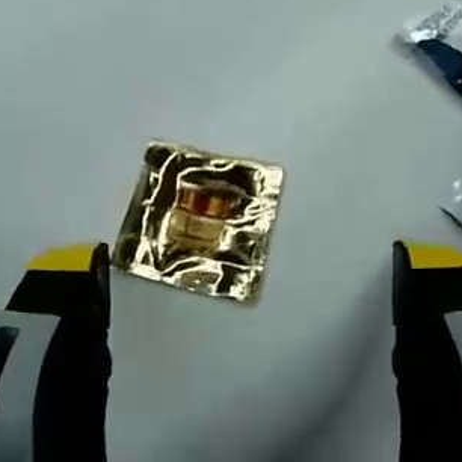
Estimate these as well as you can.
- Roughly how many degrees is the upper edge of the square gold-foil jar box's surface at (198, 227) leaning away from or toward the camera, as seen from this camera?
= Away by 8°.
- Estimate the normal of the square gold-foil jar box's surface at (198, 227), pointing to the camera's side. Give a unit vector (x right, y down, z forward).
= x=0.01, y=-0.13, z=-0.99
